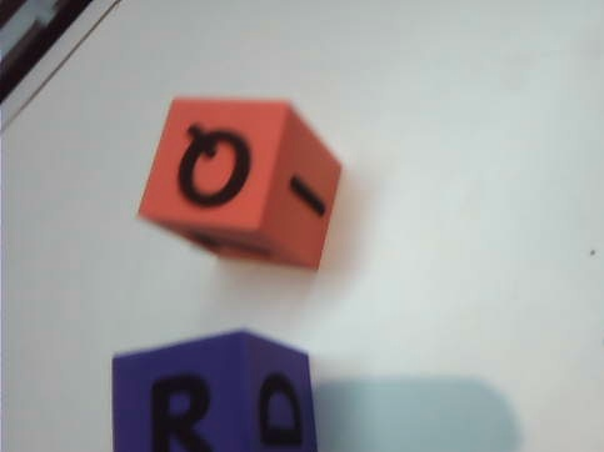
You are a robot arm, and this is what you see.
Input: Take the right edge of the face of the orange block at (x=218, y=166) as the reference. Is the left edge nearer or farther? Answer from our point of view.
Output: farther
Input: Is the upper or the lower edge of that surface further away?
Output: upper
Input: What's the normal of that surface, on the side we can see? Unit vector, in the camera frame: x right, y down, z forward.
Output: [-0.42, -0.34, -0.84]
